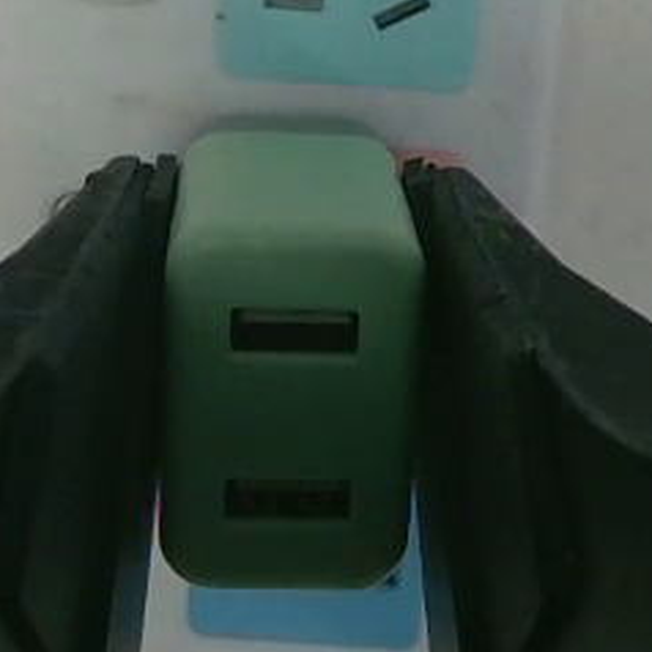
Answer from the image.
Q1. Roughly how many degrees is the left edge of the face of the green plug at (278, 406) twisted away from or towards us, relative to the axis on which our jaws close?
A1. 2 degrees towards us

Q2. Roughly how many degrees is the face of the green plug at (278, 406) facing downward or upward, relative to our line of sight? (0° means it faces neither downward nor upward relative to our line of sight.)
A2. 26 degrees downward

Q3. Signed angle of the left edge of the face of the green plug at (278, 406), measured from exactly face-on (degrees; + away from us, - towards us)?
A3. 0

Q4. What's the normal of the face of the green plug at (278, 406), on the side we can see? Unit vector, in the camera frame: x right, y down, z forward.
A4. (0.04, 0.38, -0.92)

